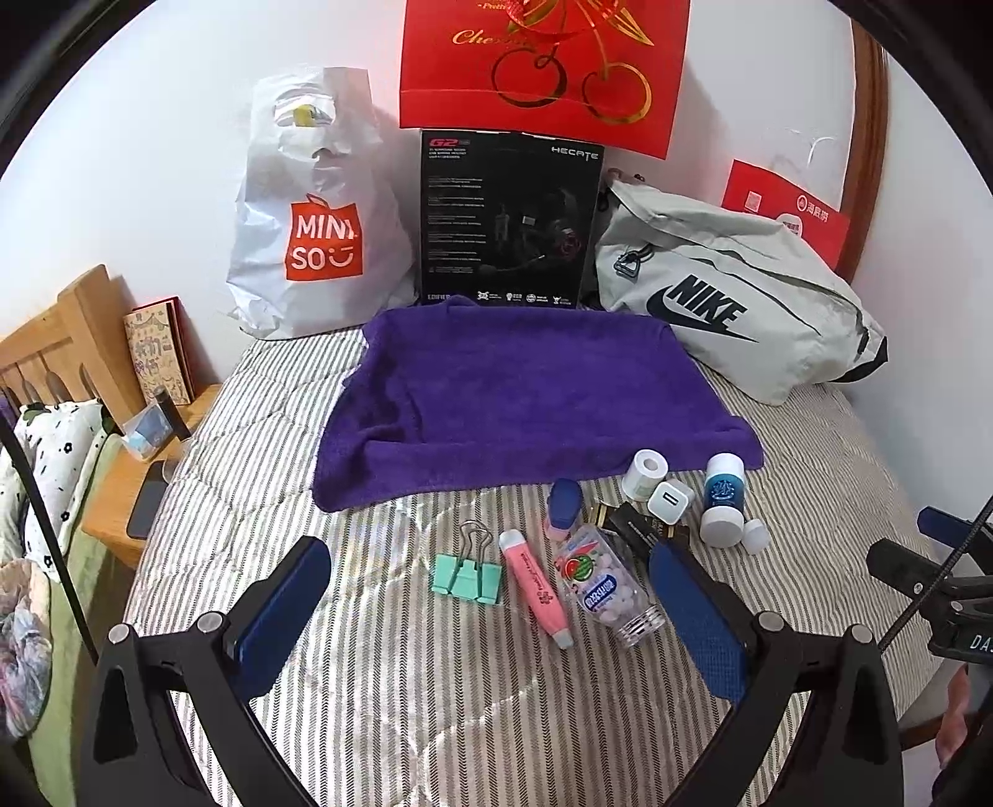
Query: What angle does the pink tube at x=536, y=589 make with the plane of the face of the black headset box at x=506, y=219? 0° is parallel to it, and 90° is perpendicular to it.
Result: 70°
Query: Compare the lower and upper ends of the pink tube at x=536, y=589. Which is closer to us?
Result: the lower end
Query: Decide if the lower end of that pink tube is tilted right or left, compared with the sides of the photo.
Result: right
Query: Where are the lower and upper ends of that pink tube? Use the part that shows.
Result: x=568, y=647 and x=505, y=530
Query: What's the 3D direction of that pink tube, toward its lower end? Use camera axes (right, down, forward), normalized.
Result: [0.41, 0.63, -0.66]
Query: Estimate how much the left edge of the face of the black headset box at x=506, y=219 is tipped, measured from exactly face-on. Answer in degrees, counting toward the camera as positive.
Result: 6
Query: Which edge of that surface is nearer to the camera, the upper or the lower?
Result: the upper edge
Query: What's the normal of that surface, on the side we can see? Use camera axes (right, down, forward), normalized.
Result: [0.07, 0.67, -0.74]
